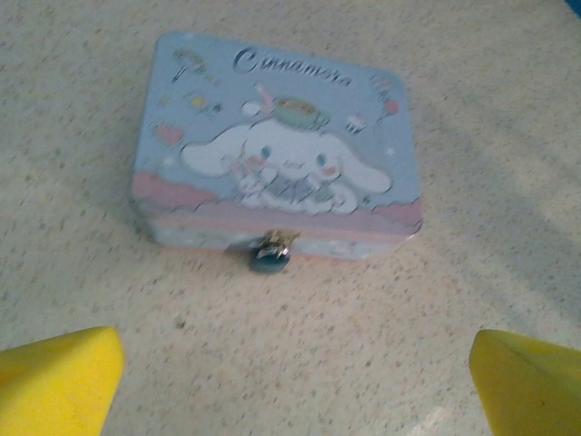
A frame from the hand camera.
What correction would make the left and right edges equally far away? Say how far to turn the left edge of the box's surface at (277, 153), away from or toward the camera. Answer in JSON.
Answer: {"turn": "away", "degrees": 14}
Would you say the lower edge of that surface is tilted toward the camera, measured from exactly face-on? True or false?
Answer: True.
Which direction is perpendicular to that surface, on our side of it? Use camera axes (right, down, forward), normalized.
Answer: x=0.24, y=-0.33, z=-0.91
